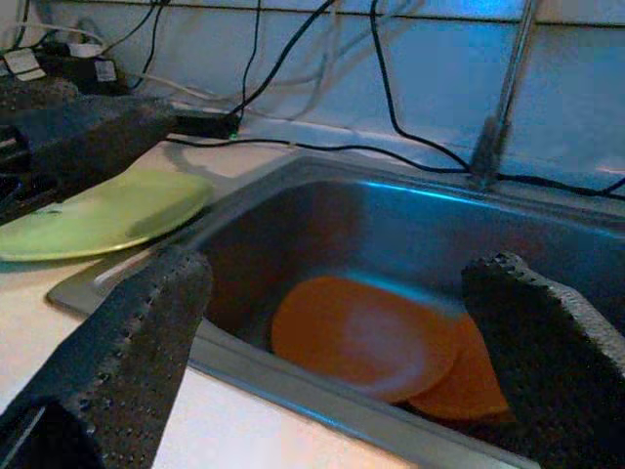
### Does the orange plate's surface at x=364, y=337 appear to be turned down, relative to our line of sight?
No

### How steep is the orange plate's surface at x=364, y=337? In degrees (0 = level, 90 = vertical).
4 degrees

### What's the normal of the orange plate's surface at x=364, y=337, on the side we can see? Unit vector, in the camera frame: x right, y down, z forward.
x=-0.02, y=-0.88, z=-0.48

